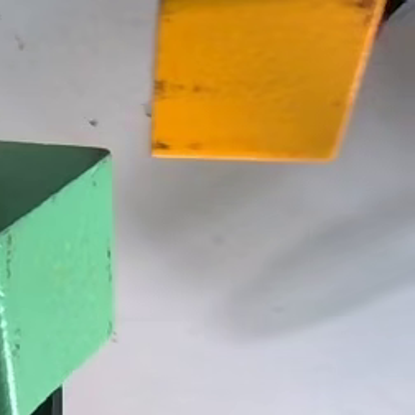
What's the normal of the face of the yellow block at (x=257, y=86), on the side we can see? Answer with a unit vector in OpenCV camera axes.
(-0.18, 0.53, -0.83)
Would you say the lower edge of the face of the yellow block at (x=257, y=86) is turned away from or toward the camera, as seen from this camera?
Away
